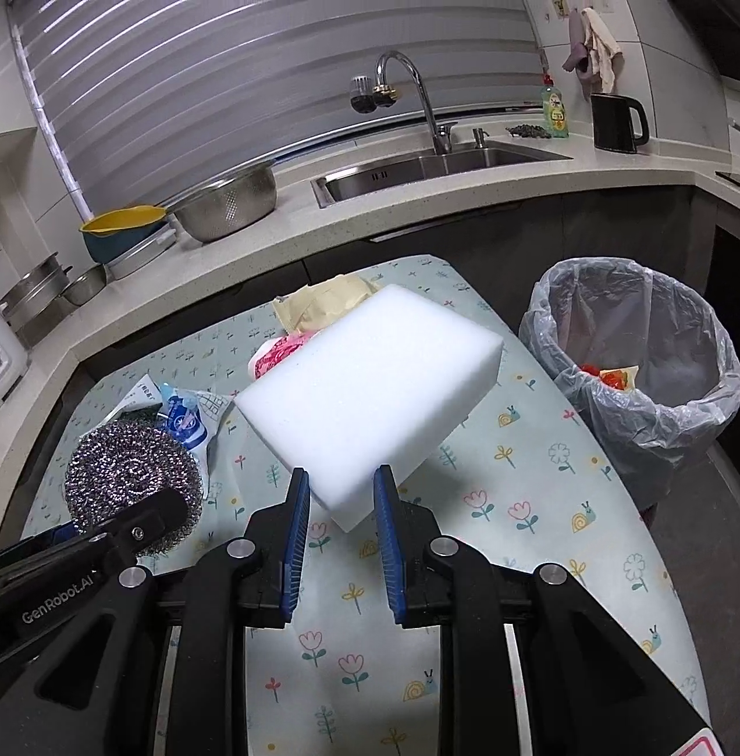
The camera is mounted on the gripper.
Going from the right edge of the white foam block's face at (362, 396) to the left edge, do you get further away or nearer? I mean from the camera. further away
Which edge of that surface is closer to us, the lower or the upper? lower
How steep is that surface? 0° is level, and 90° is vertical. 11 degrees
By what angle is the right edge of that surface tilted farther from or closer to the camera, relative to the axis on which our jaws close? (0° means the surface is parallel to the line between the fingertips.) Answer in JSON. {"direction": "closer", "degrees": 13}
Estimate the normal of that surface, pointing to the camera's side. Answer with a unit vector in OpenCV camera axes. (-0.15, -0.62, -0.77)
